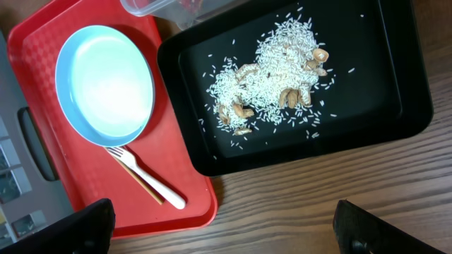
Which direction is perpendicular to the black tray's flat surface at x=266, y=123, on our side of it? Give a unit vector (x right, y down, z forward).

[-0.28, 0.22, -0.94]

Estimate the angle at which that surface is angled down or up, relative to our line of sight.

12° down

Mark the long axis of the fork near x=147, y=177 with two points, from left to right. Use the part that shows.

x=110, y=145 and x=184, y=207

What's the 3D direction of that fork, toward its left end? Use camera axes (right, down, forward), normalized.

[-0.79, -0.60, 0.12]

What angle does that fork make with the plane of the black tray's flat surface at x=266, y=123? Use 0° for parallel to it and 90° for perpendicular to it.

1°

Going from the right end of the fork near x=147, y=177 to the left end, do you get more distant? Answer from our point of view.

Yes

